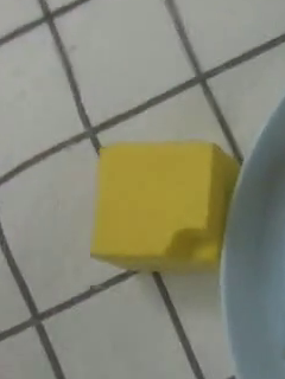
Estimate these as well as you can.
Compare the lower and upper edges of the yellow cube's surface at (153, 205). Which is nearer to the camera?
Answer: The lower edge.
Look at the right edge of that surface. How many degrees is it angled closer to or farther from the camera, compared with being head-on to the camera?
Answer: Closer to the camera by 21 degrees.
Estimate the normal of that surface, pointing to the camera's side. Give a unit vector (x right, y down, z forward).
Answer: [-0.36, -0.17, -0.92]
